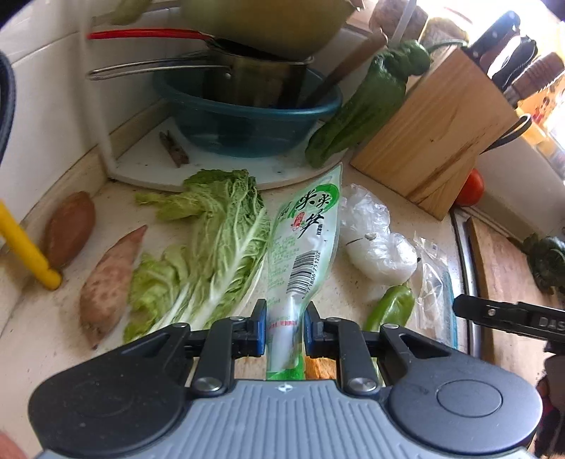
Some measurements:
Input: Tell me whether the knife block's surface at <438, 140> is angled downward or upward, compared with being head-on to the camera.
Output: Downward
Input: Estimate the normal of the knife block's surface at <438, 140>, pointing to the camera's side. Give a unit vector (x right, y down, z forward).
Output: [-0.42, 0.65, -0.64]
